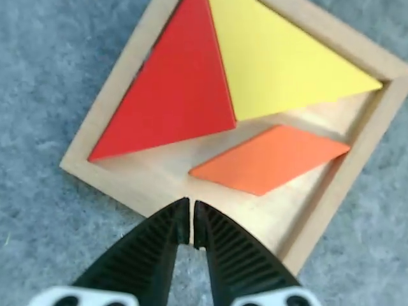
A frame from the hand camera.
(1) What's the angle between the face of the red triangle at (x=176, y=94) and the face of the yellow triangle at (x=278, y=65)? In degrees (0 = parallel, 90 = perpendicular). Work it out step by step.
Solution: Normal (right, down, forward): (-0.03, 0.07, -1.00)
Other normal: (0.01, 0.05, -1.00)
Result: 3 deg
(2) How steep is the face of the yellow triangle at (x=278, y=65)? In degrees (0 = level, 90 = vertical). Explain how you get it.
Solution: Normal (right, down, forward): (0.01, 0.05, -1.00)
Up: (0.00, 0.05, -1.00)
Result: 0 deg
